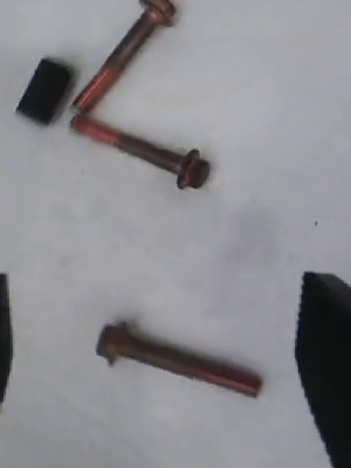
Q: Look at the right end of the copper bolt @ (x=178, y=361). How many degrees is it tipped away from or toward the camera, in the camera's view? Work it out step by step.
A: Ends: right (x=260, y=387); left (x=99, y=337)
Axis, left to right (right, down, forward): (0.96, 0.25, -0.10)
Result: toward by 3 degrees
